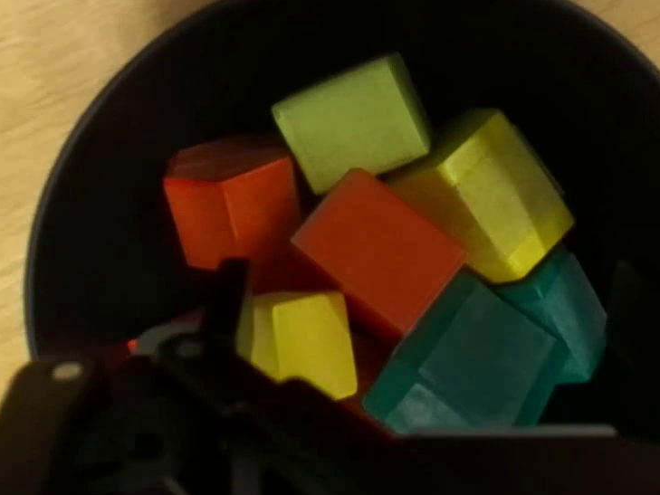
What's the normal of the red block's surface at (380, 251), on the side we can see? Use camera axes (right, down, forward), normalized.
(0.11, -0.11, -0.99)

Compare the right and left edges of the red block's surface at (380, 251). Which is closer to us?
The left edge.

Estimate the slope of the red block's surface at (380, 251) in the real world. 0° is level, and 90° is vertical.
27 degrees.

